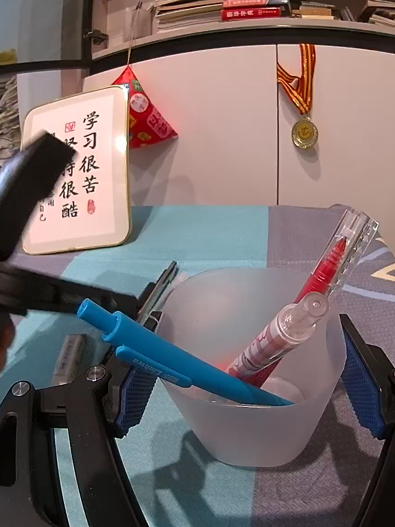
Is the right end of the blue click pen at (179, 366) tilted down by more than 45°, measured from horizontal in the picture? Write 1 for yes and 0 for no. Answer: 0
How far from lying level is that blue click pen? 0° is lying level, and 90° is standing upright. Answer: 50°.
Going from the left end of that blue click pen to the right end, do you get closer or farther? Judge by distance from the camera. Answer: Farther.
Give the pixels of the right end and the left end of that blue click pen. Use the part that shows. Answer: (289, 409) and (77, 309)
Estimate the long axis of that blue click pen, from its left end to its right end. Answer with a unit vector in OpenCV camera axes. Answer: [0.73, 0.55, 0.41]
